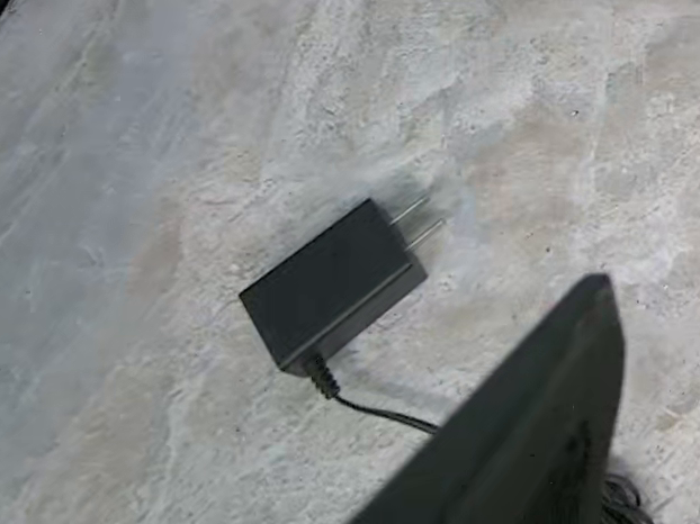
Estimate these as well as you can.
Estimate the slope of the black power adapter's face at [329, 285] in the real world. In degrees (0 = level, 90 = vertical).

1 deg

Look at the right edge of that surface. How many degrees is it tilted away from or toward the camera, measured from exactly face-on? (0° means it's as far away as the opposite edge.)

19 deg toward the camera

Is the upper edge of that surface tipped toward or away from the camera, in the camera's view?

away from the camera

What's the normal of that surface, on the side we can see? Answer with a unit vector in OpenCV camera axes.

[-0.31, -0.23, -0.92]

